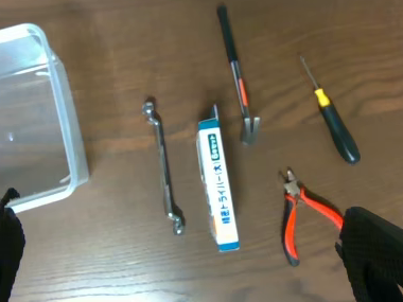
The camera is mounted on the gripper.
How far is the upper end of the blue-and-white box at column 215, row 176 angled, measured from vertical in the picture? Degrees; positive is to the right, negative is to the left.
-9
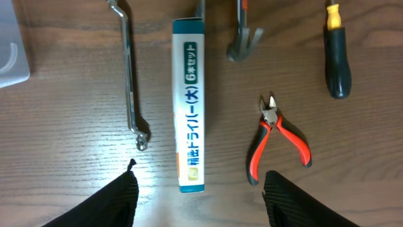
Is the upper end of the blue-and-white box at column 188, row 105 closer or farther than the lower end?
Closer
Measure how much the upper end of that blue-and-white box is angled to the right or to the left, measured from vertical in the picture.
1 degree left
